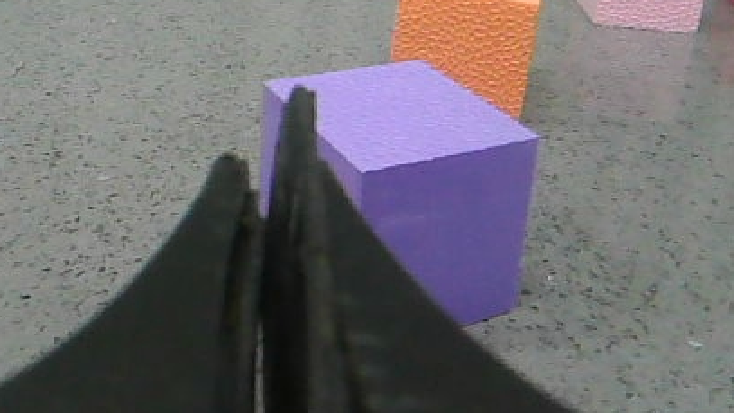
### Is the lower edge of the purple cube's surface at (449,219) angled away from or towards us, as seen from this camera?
away

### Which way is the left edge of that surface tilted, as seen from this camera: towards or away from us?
towards

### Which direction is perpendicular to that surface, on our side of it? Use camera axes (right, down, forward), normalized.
[0.53, 0.47, -0.71]

